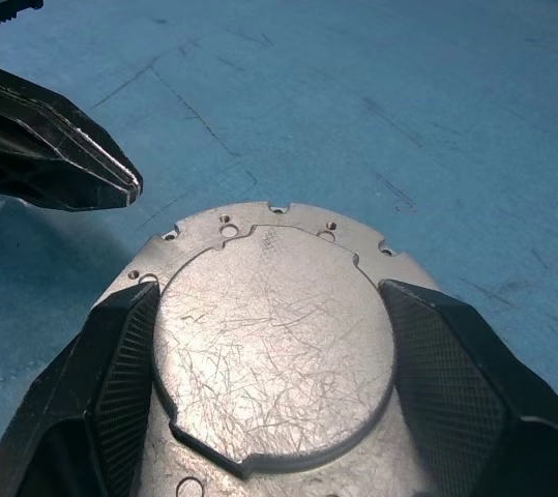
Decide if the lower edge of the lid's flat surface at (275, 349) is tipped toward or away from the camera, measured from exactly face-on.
Toward
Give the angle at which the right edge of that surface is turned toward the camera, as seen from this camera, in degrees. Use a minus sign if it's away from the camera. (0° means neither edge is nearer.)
-6
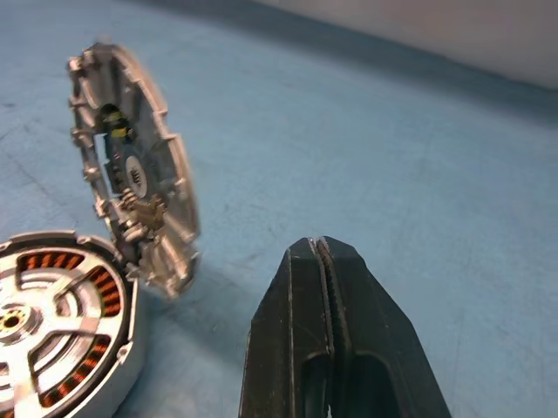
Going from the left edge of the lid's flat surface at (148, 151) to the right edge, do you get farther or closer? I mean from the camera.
Closer
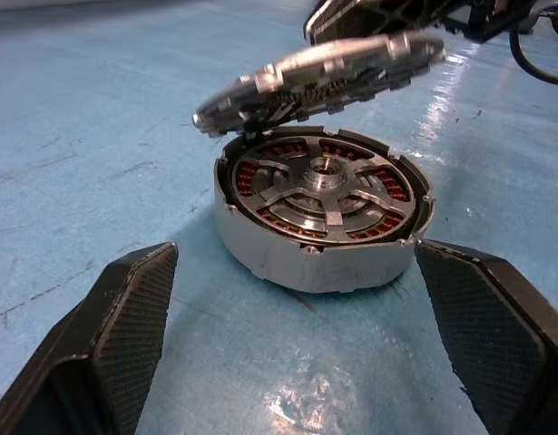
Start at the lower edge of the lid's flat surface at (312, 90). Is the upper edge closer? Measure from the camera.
Yes
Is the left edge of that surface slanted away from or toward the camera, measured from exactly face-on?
Toward
